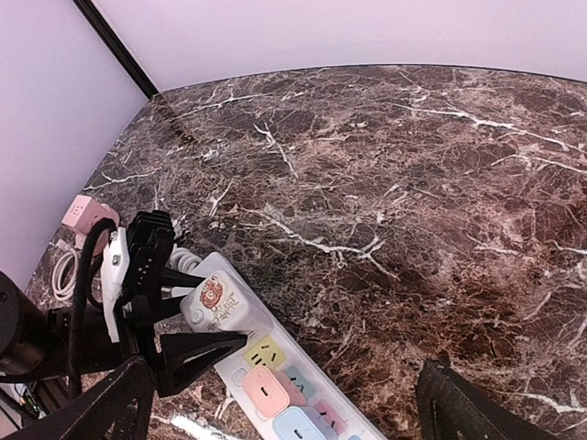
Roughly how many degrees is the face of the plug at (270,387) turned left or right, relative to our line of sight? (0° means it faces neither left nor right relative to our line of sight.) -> 25° left.
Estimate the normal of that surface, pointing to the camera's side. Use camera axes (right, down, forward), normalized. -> x=-0.37, y=-0.55, z=-0.75
